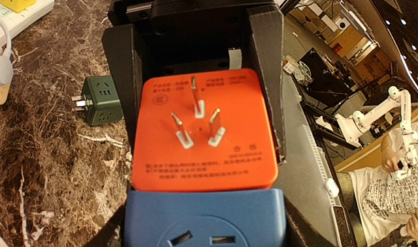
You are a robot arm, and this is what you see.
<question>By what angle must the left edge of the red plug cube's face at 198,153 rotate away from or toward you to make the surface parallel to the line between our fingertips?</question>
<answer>turn it toward me by 5°</answer>
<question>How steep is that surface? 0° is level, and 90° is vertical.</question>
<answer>40°</answer>
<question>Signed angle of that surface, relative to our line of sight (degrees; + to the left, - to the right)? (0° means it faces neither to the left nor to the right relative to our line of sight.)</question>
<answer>8</answer>
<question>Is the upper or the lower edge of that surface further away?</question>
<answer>upper</answer>
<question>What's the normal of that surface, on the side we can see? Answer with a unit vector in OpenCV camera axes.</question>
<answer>x=-0.10, y=-0.48, z=-0.87</answer>
